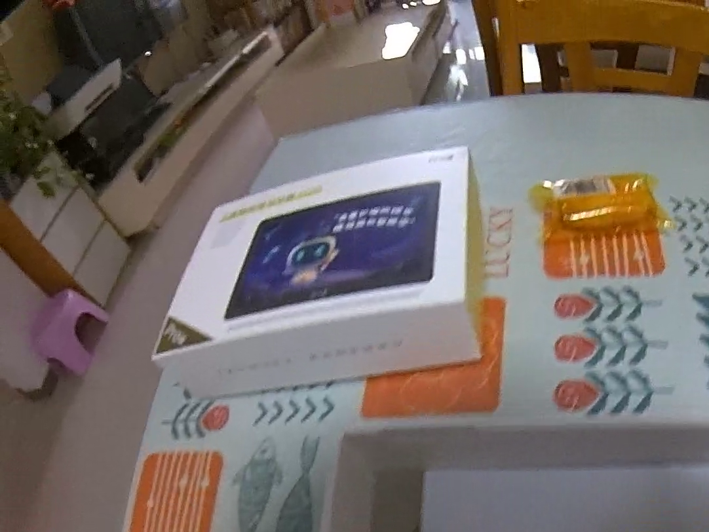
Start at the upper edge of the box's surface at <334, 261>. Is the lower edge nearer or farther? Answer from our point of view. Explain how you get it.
Normal (right, down, forward): (-0.34, -0.68, -0.65)
Result: nearer

